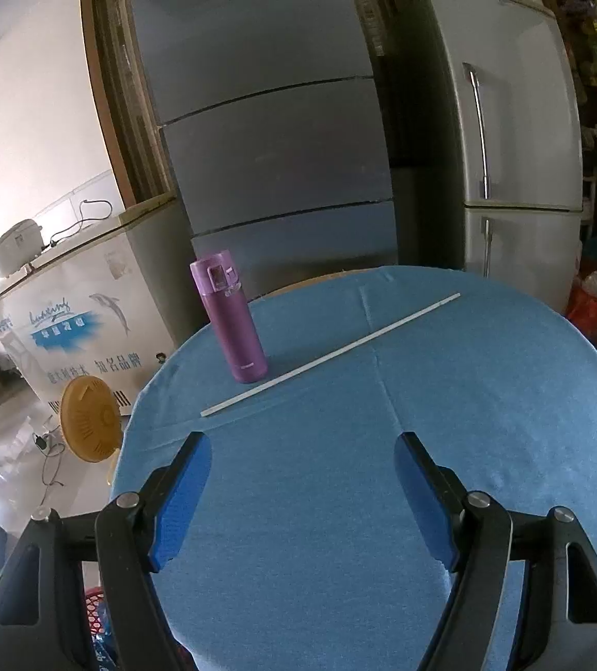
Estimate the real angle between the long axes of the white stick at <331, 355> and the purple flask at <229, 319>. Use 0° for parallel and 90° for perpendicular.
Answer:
88 deg
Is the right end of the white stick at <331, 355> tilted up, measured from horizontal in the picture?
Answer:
yes
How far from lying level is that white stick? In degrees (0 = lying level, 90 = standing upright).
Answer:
0 deg
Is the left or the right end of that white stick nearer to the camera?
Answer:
the left end
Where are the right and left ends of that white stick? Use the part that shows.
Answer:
<460, 293> and <201, 415>
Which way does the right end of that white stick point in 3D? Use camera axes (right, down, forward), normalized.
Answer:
(0.89, -0.39, 0.25)
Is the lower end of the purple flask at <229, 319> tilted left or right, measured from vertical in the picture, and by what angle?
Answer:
22 deg right
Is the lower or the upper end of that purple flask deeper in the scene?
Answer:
the lower end
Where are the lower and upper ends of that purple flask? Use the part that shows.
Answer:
<255, 381> and <205, 256>
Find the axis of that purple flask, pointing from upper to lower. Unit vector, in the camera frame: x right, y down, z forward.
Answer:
(0.21, 0.79, 0.58)
